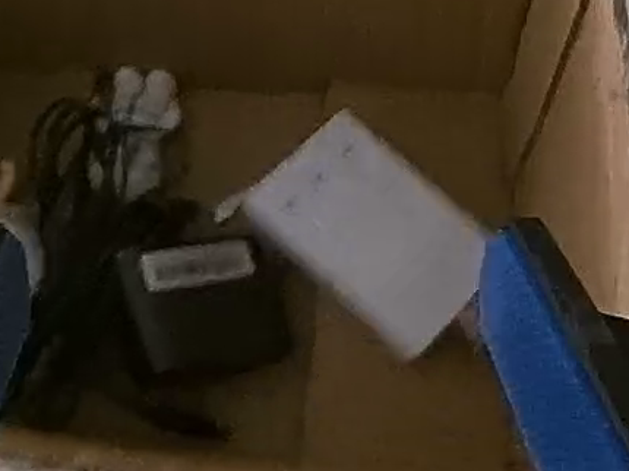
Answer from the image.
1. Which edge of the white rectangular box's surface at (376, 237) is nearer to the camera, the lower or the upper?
Lower
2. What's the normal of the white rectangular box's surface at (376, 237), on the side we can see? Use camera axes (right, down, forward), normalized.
x=-0.02, y=-0.23, z=-0.97
